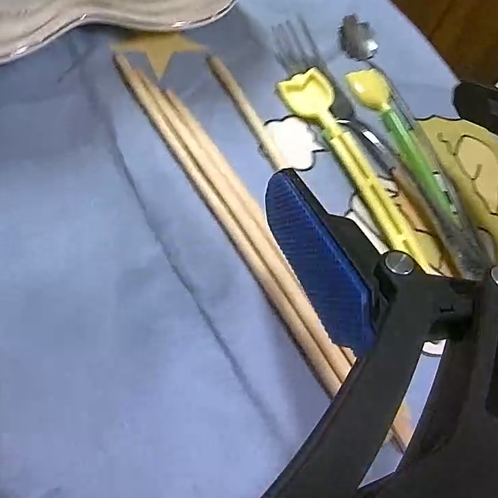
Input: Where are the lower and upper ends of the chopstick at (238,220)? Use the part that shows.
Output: (344,389) and (124,48)
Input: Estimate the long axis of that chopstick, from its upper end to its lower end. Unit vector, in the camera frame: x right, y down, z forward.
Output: [0.54, 0.83, -0.16]
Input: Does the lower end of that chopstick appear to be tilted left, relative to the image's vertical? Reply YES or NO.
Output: NO
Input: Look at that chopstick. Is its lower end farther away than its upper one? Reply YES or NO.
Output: NO
